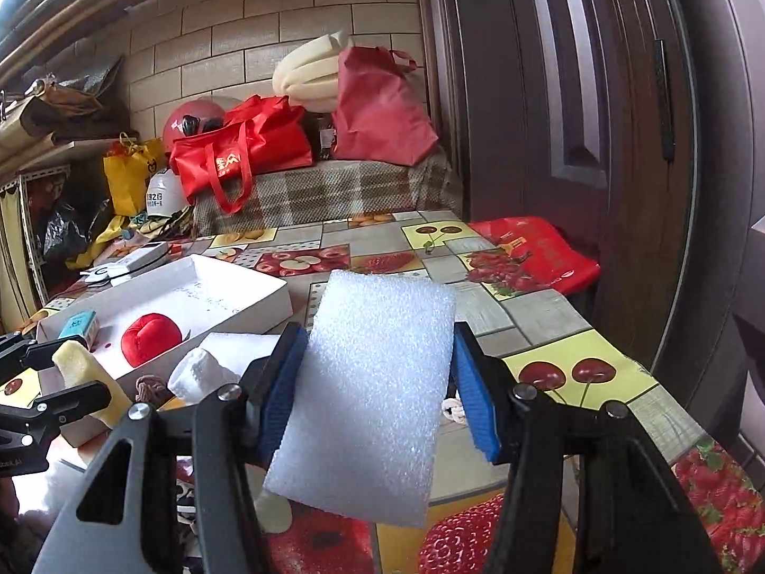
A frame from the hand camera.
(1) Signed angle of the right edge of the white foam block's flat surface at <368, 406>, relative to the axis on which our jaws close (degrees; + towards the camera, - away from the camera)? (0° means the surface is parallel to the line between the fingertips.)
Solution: 4
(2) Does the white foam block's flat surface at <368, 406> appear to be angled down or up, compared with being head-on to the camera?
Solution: up
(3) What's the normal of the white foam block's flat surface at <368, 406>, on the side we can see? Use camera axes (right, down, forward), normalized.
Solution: [-0.06, -0.49, -0.87]
